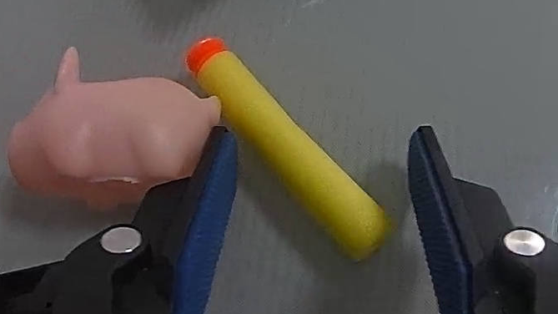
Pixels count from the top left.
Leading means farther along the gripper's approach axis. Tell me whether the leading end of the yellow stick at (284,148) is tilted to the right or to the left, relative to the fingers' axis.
Left
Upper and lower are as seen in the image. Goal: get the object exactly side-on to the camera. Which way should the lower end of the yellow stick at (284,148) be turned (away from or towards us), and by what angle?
Turn it away from us by 21°
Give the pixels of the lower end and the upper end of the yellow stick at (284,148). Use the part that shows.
(377,248) and (195,44)
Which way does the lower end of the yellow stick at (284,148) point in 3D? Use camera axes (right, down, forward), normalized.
[0.62, 0.71, -0.33]
